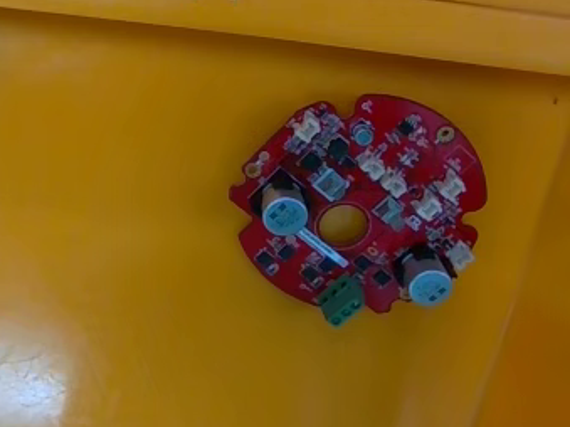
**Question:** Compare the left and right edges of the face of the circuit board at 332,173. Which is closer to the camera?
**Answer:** Left.

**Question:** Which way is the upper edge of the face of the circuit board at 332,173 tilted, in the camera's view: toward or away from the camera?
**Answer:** Toward.

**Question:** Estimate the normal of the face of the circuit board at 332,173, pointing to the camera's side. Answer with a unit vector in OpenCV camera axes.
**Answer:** x=0.08, y=0.50, z=-0.86

